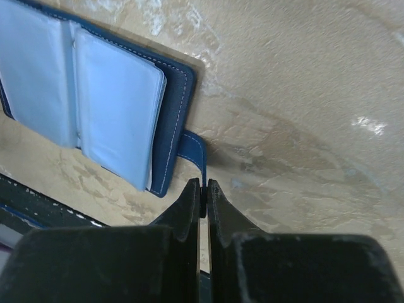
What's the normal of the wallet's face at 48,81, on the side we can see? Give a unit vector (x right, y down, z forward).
x=-0.37, y=0.49, z=-0.79

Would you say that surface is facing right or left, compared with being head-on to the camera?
Left

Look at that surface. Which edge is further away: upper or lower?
The lower edge

